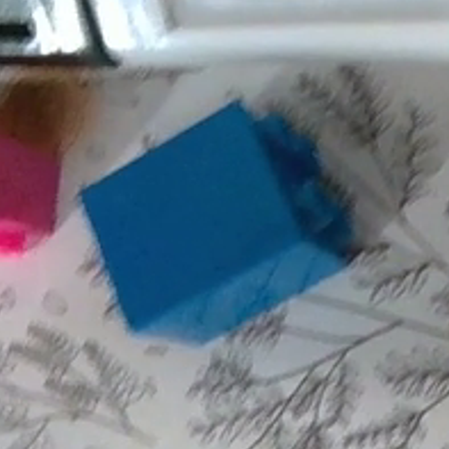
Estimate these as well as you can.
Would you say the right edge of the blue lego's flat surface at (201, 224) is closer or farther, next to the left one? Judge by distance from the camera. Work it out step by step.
Normal (right, down, forward): [-0.39, -0.19, -0.90]
Result: Closer.
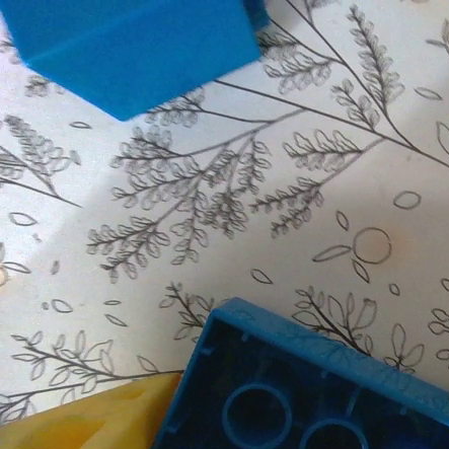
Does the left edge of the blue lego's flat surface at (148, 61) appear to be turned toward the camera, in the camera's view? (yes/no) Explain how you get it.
Normal (right, down, forward): [0.38, 0.91, -0.15]
Result: Yes.
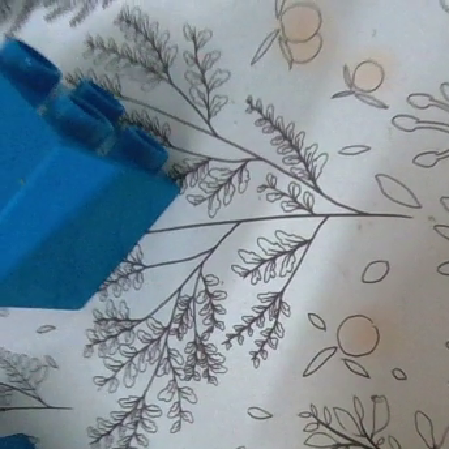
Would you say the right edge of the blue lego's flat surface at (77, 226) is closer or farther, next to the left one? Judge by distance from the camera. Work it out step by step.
Normal (right, down, forward): [0.59, 0.64, -0.49]
Result: Farther.
